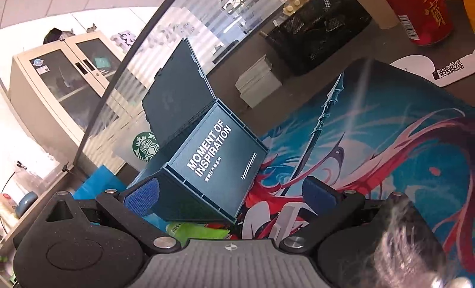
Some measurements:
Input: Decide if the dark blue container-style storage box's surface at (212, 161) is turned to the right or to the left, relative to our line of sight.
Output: right
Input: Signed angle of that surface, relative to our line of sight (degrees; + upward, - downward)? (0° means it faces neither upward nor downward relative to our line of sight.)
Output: 16
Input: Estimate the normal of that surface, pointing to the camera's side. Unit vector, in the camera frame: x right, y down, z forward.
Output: (0.61, -0.30, -0.73)
